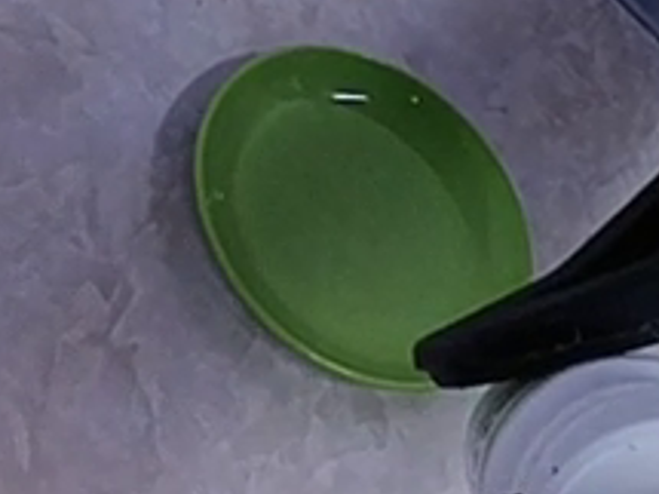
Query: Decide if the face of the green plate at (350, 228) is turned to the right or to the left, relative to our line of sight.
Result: right
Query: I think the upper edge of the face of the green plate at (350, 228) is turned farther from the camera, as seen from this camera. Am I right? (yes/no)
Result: yes
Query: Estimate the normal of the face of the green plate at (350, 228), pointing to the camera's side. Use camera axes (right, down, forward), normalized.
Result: (0.46, -0.43, -0.78)
